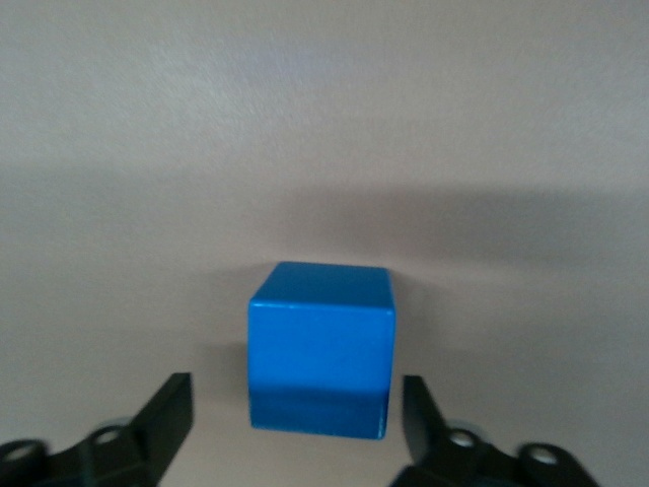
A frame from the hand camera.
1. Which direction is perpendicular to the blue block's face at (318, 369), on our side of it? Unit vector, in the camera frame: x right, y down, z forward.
x=-0.08, y=0.20, z=-0.98
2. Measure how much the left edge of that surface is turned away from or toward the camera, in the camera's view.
Away from the camera by 6°.
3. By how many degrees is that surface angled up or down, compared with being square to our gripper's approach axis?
Down by 5°.
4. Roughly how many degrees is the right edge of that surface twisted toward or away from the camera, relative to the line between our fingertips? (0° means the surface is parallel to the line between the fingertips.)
Toward the camera by 5°.
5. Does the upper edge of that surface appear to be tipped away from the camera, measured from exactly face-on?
No.
